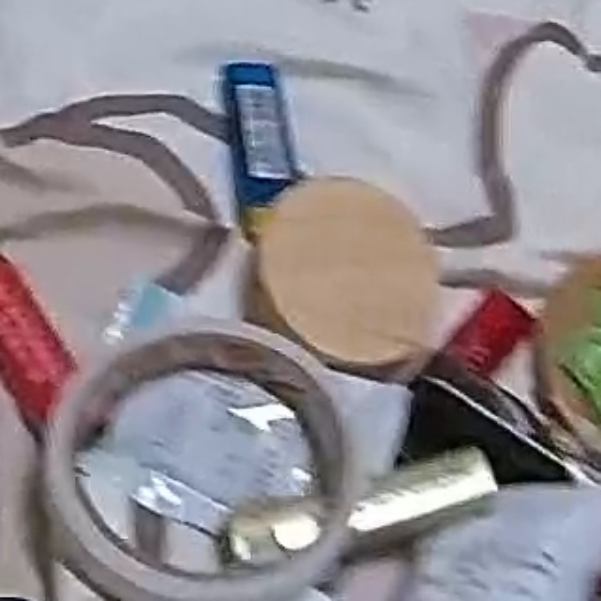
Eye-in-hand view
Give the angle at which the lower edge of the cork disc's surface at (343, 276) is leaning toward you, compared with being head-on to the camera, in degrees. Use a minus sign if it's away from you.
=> 34
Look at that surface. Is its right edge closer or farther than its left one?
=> farther
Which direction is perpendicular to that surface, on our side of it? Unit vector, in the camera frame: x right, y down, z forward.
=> [0.32, -0.50, -0.80]
